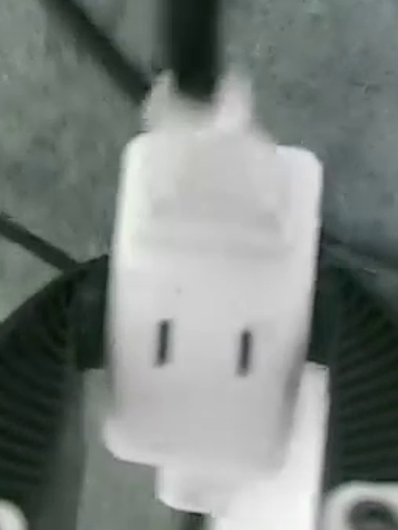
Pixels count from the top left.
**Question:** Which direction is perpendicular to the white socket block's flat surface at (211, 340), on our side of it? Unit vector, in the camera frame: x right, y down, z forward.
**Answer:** [-0.05, 0.26, -0.97]

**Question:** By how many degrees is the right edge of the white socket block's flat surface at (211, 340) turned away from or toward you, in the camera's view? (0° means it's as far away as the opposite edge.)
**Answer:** toward by 2°

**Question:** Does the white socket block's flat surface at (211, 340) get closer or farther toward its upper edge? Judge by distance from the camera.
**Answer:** closer

